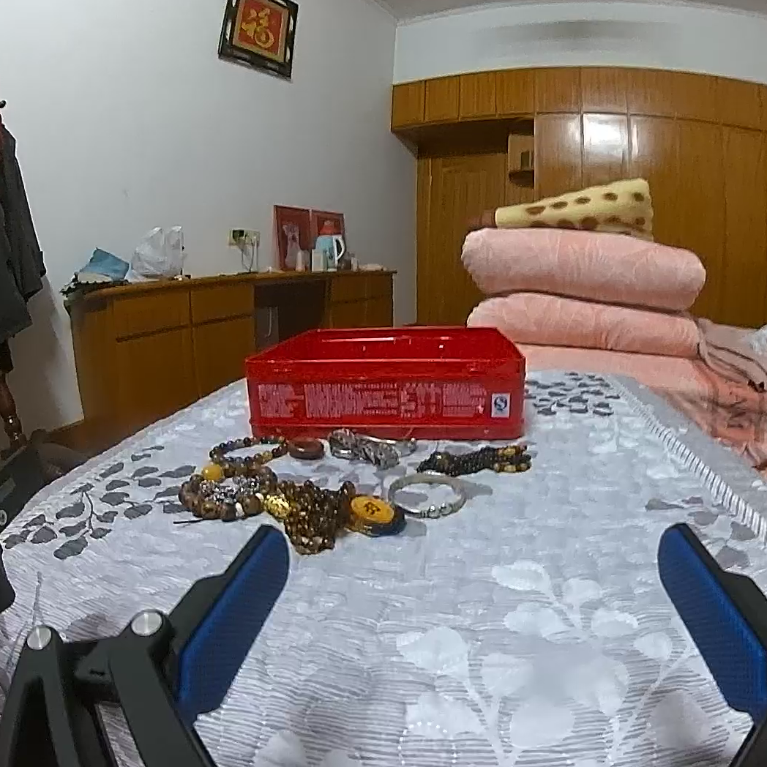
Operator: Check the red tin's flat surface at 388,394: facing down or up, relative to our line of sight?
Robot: Down.
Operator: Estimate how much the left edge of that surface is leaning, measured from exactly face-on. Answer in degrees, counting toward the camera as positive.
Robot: -7
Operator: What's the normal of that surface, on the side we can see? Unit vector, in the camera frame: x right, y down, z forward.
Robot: (-0.13, 0.21, -0.97)
